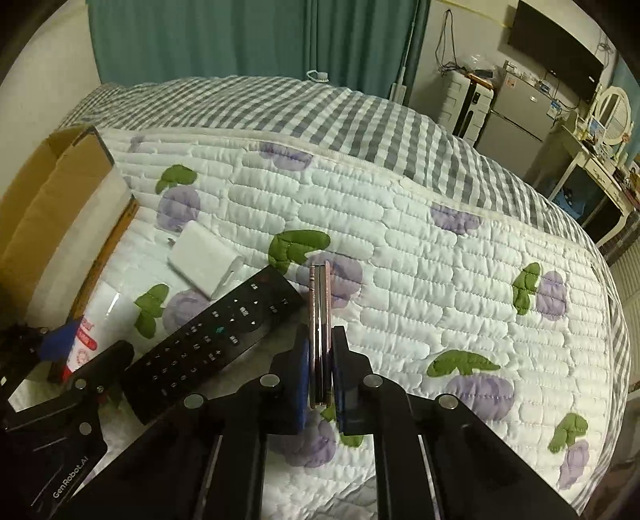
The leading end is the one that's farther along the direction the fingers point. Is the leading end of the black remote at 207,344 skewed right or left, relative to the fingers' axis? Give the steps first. Ends: right 289,281; left 128,405
Axis, left to right (right, down, forward): [0.73, -0.55, 0.42]
Fingers: [0.00, -0.22, 0.97]
Result: right
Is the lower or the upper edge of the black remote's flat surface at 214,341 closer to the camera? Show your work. Normal (right, down, forward): [0.09, -0.53, -0.85]
Result: the lower edge
